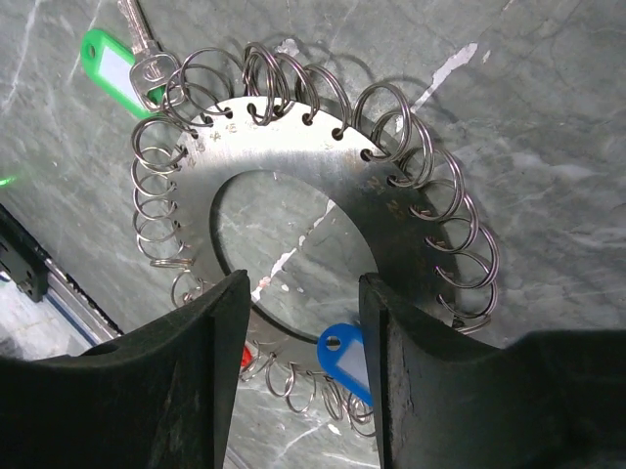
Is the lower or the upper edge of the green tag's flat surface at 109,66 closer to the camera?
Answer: upper
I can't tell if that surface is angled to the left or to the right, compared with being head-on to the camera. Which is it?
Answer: left
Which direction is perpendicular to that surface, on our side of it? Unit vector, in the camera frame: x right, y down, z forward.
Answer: x=-0.48, y=0.42, z=-0.77
